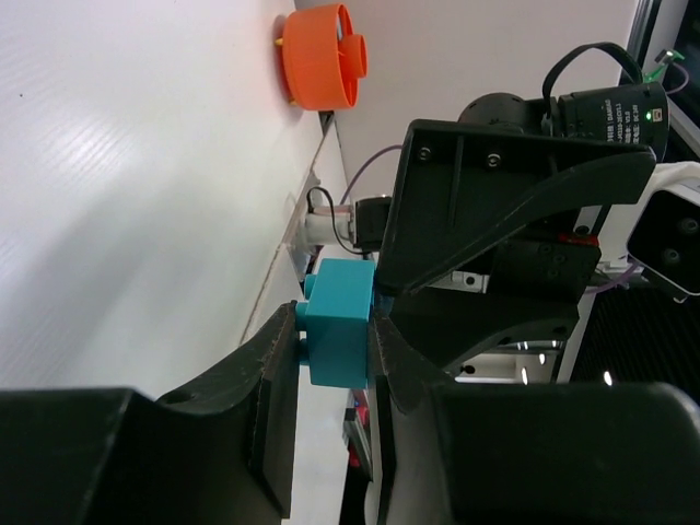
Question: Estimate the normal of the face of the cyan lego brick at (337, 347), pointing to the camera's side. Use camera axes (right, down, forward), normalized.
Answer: (-0.09, 0.53, -0.85)

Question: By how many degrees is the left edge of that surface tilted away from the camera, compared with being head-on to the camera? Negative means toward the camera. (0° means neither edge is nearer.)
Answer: 9

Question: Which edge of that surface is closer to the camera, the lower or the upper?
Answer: upper

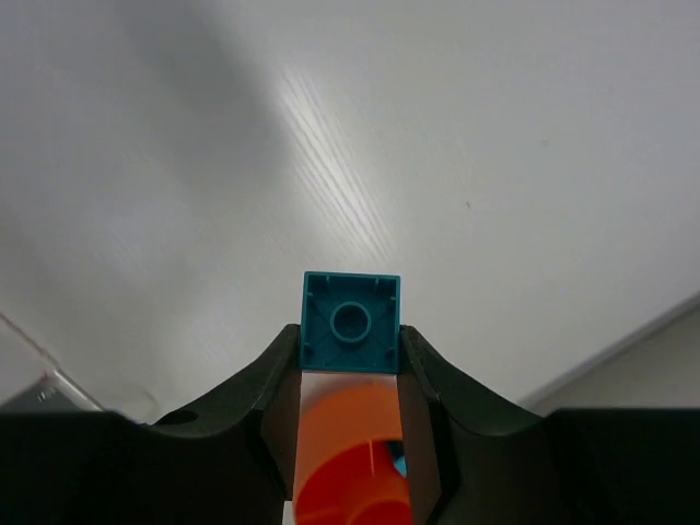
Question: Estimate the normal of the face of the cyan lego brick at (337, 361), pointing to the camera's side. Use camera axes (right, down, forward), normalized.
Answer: (0.00, -0.40, -0.92)

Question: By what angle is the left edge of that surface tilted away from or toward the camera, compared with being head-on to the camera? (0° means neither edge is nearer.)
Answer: away by 1°

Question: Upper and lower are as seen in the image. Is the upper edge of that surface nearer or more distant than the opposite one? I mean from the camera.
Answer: more distant

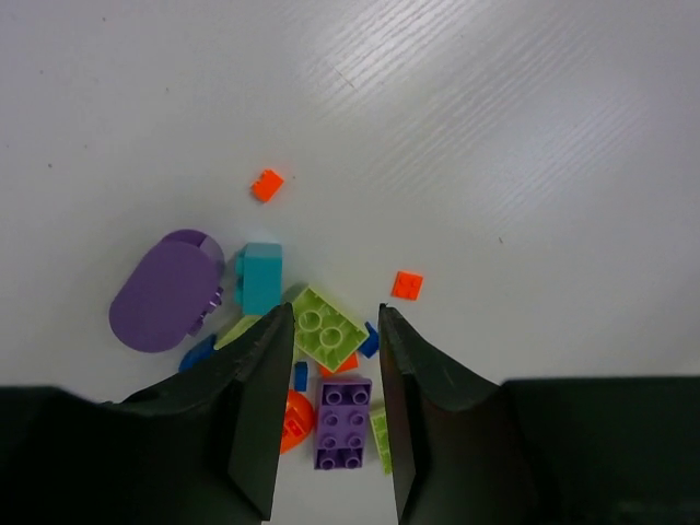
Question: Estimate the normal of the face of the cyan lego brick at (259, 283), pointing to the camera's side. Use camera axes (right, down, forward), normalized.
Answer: (0.18, 0.26, -0.95)

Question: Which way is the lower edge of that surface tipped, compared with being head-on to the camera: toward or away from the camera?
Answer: away

